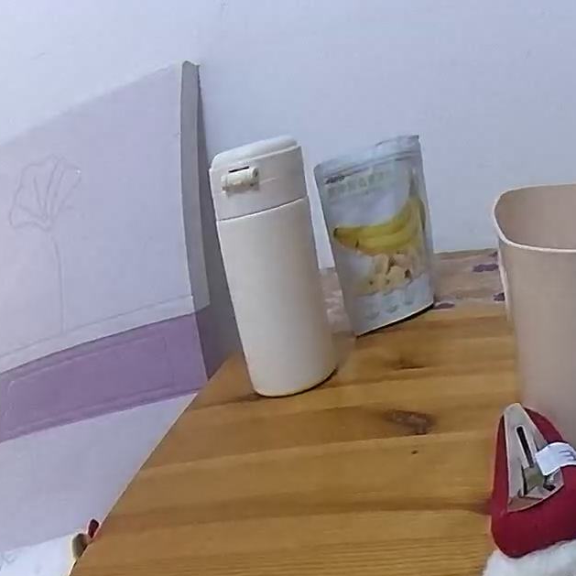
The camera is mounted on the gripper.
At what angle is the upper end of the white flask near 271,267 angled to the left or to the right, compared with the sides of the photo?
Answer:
10° to the left
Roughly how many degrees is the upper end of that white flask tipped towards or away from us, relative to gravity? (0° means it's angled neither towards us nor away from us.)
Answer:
2° towards us
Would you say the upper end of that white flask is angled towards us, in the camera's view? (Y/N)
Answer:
Y
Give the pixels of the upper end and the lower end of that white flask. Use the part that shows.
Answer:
252,143 and 297,391
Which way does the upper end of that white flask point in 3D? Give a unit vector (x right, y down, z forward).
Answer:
[-0.22, -0.93, -0.28]
